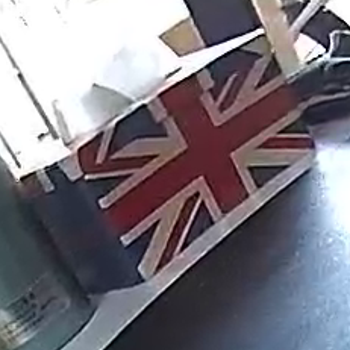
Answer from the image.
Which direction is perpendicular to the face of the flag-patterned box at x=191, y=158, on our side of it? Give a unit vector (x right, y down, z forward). [0.56, -0.13, -0.82]
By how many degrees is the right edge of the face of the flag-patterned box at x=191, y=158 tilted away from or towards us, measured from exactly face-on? 35° away
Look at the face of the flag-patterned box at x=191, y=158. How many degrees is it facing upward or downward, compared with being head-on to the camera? 9° up
